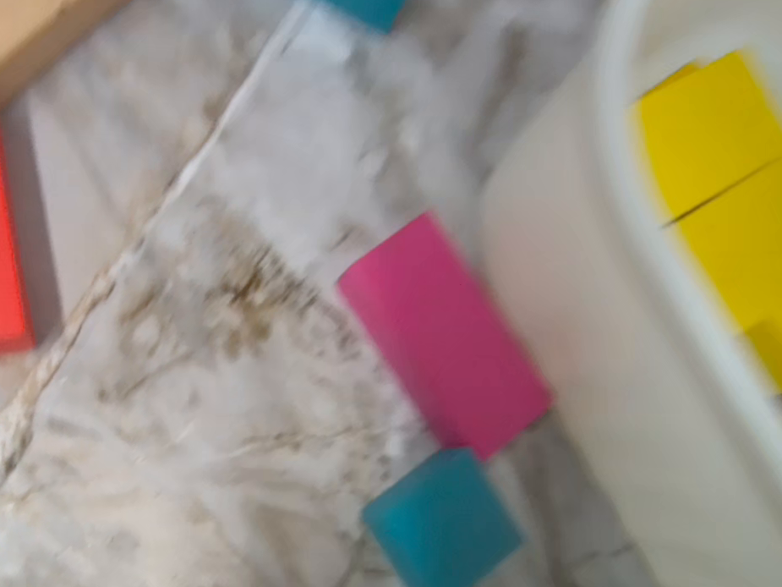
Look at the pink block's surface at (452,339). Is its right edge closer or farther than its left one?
farther
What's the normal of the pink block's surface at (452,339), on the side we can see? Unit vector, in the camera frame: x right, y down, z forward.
[0.40, -0.28, -0.87]
